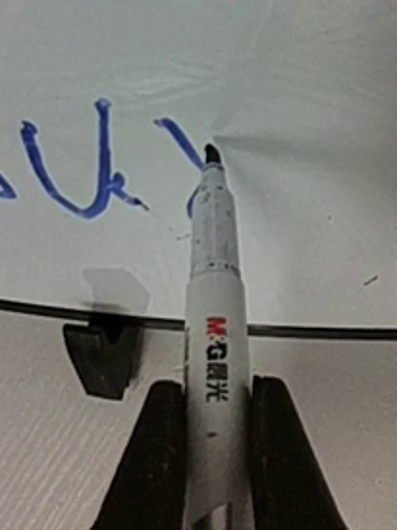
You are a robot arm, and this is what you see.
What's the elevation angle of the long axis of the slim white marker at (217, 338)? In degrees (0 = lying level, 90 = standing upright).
30 degrees.

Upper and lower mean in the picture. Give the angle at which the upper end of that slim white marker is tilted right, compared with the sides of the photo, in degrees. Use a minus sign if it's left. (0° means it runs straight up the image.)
-1

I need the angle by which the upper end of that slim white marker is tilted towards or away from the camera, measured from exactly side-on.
41 degrees away from the camera.

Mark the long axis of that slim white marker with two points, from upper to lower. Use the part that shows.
(214, 147) and (221, 529)

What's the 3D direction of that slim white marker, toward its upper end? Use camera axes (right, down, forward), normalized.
(0.01, -0.72, 0.69)

